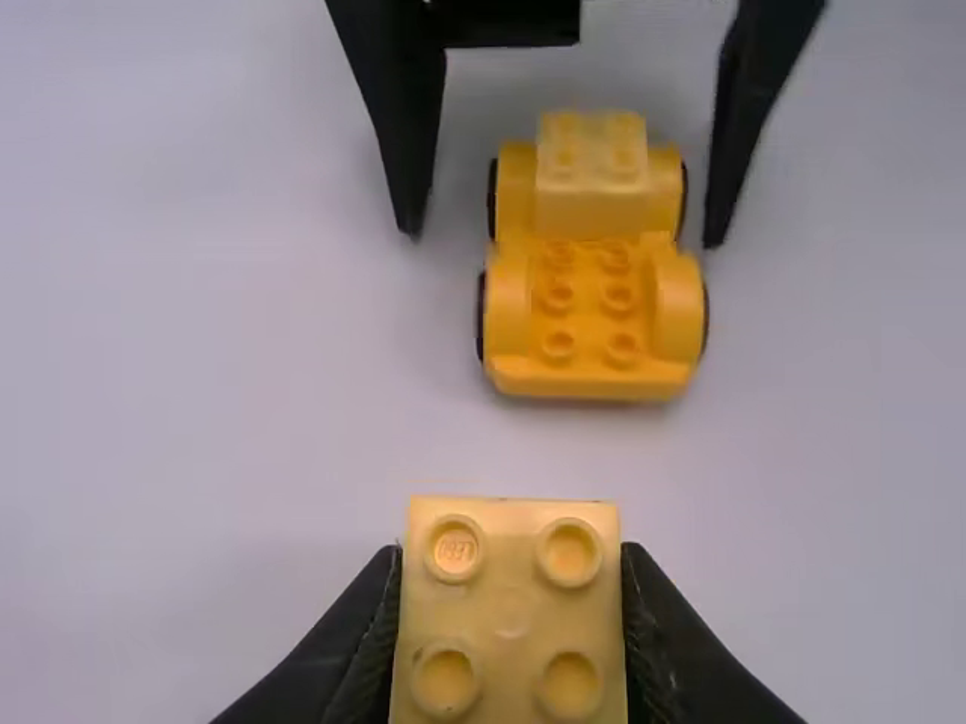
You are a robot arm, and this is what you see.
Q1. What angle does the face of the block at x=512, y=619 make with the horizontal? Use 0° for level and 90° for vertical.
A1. 10 degrees

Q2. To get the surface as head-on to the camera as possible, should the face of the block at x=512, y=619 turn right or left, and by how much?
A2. 0 degrees

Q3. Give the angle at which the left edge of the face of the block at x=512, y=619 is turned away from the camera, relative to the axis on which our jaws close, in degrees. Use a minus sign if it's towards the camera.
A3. 2

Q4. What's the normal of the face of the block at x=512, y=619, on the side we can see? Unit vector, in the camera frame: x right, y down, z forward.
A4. [-0.05, -0.39, -0.92]

